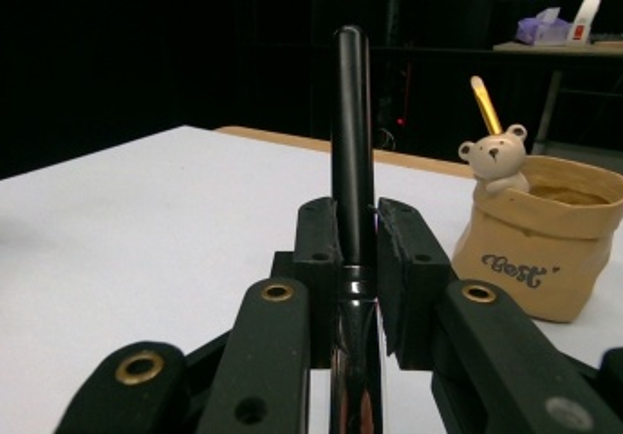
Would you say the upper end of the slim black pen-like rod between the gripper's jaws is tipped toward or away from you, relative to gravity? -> away
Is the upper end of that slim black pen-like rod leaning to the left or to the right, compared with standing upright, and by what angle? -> 3° left
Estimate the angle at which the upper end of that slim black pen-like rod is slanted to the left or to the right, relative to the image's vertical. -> 2° left
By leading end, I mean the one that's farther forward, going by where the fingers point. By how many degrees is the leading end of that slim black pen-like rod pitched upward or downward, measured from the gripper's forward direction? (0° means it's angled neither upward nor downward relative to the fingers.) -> 61° up
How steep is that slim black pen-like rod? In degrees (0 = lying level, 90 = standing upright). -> 51°
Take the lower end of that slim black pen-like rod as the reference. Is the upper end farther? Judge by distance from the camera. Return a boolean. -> true
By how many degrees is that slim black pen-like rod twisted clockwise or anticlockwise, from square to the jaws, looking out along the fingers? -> 1° anticlockwise
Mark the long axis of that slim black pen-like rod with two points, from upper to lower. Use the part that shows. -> x=349, y=26 and x=357, y=265
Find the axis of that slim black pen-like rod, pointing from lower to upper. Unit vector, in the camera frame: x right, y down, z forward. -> [-0.01, -0.98, 0.19]
